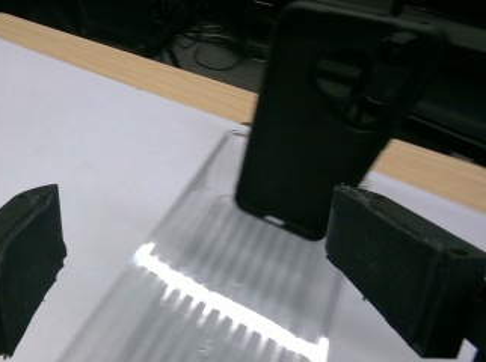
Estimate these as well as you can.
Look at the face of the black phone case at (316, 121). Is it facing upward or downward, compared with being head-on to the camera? down
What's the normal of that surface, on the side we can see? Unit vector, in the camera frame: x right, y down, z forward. x=-0.32, y=0.63, z=-0.70
